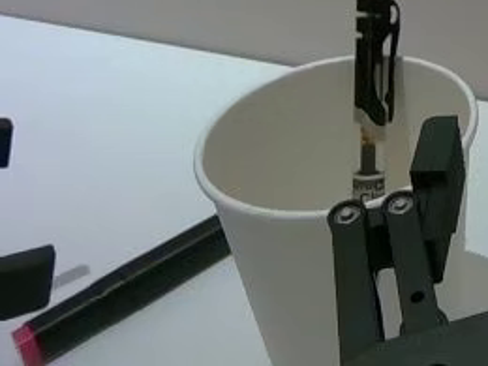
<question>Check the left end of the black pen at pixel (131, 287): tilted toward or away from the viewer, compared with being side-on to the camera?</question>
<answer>toward the viewer</answer>
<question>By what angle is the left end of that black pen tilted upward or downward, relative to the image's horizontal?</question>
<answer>29° downward</answer>
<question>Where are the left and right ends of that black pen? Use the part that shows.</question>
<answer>(18, 351) and (225, 235)</answer>
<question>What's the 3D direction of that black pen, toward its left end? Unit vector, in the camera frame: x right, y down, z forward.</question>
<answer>x=-0.85, y=0.41, z=-0.33</answer>
